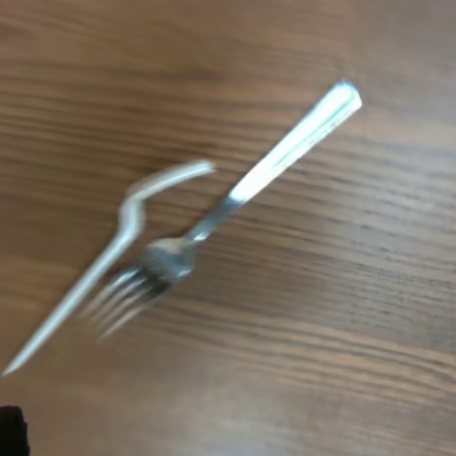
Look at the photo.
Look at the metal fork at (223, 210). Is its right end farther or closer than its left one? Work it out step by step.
Ends: right (355, 88); left (93, 331)
Axis, left to right (right, down, forward): [0.73, -0.67, -0.15]
Result: Closer.
